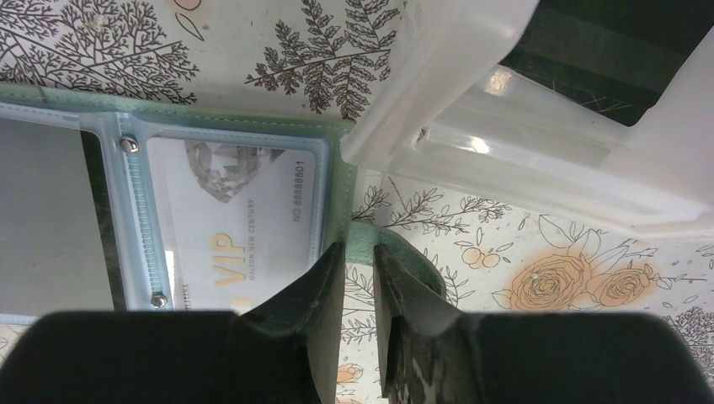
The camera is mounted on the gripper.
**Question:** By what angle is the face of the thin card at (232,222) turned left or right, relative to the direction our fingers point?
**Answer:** right by 6°

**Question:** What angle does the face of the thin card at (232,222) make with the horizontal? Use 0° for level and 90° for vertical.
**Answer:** 5°

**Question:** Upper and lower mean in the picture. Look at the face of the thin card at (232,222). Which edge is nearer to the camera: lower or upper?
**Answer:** the upper edge

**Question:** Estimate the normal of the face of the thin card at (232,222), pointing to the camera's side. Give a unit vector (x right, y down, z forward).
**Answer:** [0.09, 0.48, -0.87]

